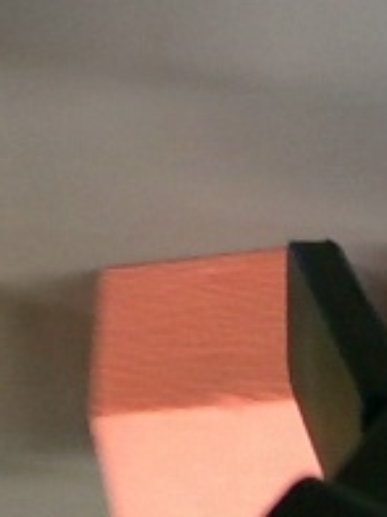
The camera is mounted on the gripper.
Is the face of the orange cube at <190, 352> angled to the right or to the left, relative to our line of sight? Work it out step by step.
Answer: Normal (right, down, forward): x=-0.13, y=-0.81, z=-0.57
Result: to the left
